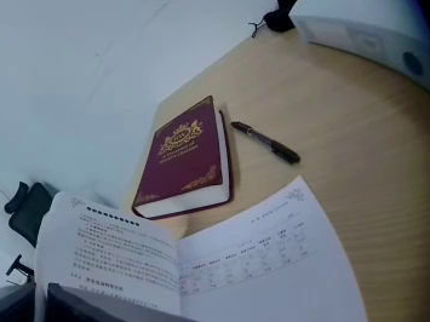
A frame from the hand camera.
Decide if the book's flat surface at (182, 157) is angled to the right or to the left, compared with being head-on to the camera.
To the left.
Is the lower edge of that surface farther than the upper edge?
No.
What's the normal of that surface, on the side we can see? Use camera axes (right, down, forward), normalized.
x=-0.47, y=-0.64, z=-0.61
